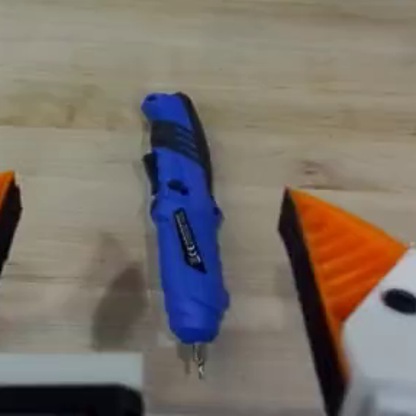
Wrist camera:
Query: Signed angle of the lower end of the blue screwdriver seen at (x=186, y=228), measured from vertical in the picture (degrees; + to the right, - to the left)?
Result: 7
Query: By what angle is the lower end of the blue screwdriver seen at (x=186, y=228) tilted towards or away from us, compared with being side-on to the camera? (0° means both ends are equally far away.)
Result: Towards us by 16 deg
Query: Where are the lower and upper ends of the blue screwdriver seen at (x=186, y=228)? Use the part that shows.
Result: (x=204, y=377) and (x=170, y=91)
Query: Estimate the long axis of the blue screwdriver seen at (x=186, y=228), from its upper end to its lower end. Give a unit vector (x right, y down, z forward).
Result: [0.12, 0.95, -0.29]
